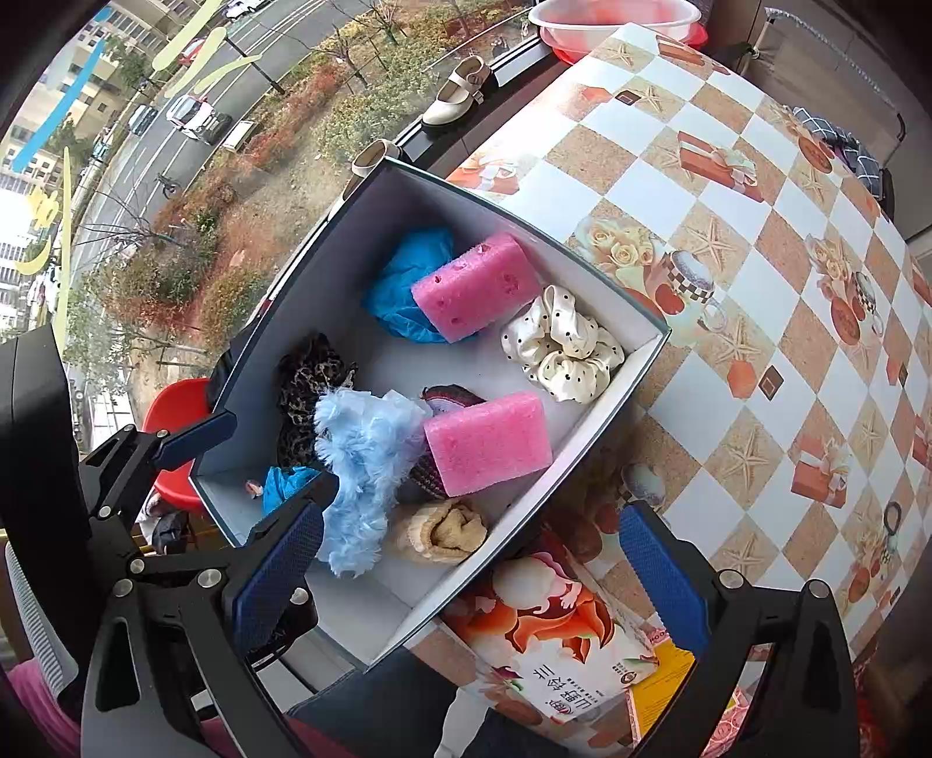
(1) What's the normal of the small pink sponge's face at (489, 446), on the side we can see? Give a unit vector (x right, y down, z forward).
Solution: [0.12, 0.17, -0.98]
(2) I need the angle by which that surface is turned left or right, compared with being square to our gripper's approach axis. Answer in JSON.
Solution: {"direction": "right", "degrees": 7}
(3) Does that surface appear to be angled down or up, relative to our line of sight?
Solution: Down
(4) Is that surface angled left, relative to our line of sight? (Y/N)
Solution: N
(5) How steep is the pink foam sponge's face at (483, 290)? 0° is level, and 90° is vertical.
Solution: 52°
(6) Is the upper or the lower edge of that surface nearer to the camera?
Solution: Upper
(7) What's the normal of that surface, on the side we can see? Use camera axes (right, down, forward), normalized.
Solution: [0.22, 0.64, -0.73]
